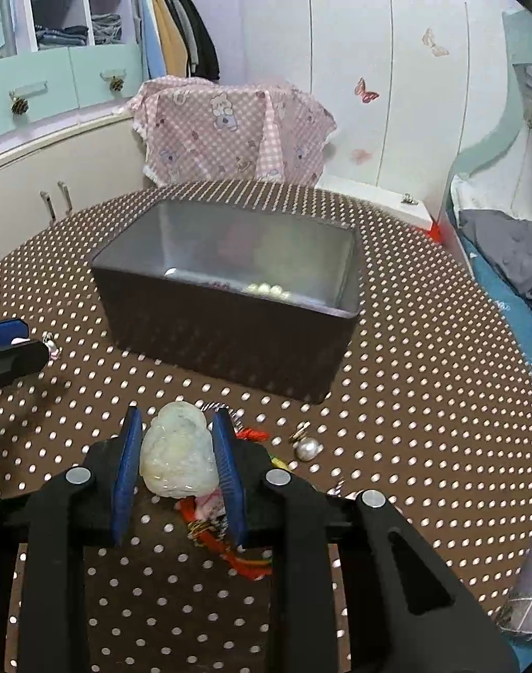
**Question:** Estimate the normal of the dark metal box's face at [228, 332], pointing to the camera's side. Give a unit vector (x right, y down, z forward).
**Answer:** (-0.23, 0.68, -0.70)

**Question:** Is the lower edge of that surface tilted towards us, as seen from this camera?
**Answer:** No

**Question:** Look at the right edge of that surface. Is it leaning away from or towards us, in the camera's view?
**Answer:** Towards

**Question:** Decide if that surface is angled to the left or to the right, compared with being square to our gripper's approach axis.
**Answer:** Left

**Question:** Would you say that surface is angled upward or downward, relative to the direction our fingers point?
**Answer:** Down

